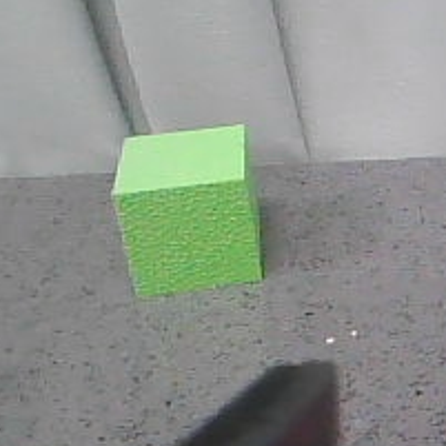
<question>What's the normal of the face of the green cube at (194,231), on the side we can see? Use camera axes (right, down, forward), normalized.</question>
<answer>(-0.01, 0.53, -0.85)</answer>
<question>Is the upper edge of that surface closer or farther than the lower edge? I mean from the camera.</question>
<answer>closer</answer>
